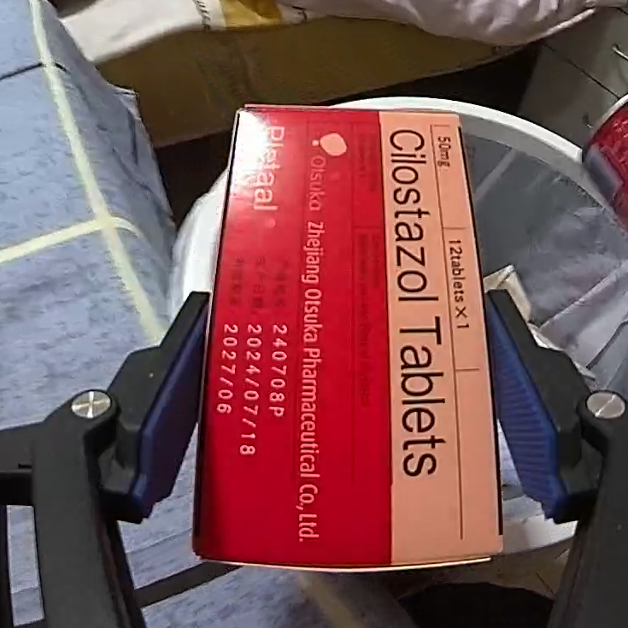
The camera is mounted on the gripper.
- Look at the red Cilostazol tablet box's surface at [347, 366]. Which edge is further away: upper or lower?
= Upper
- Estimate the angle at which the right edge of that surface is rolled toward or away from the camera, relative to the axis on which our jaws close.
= 1 degree away
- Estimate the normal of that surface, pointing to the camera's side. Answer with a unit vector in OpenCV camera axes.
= [-0.01, -0.32, -0.95]
